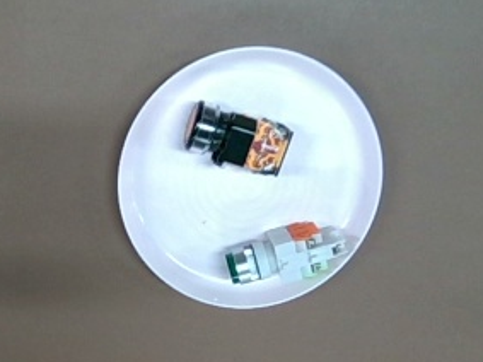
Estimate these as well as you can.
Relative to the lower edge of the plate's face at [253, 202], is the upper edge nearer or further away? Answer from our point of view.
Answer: nearer
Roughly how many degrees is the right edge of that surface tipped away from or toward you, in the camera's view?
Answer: 5 degrees away from me
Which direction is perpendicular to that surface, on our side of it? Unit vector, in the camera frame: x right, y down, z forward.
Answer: [0.06, 0.17, -0.98]
